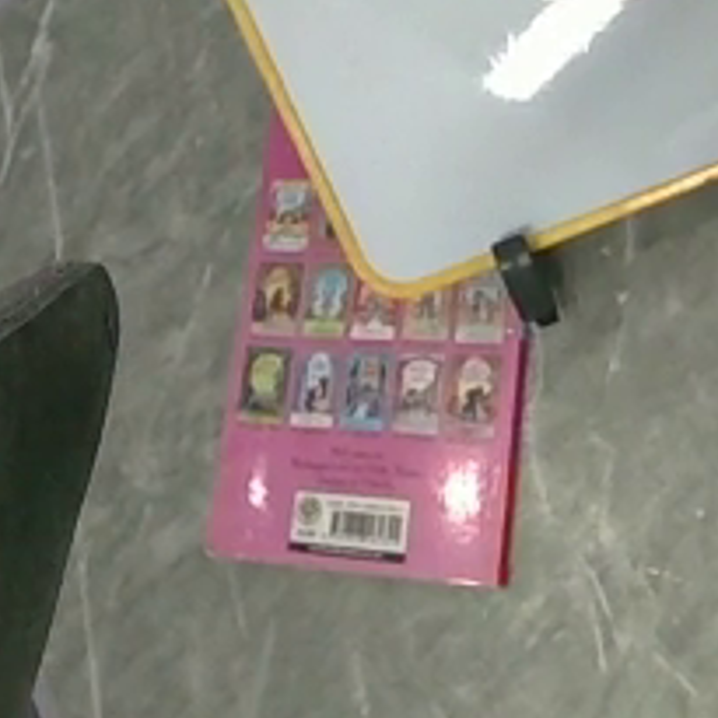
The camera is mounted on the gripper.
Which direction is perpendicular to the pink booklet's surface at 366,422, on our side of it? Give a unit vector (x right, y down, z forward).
(-0.50, -0.14, -0.86)
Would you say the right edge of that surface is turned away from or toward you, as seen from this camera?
Toward
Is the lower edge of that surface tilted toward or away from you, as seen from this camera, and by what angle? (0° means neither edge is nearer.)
Toward by 7°
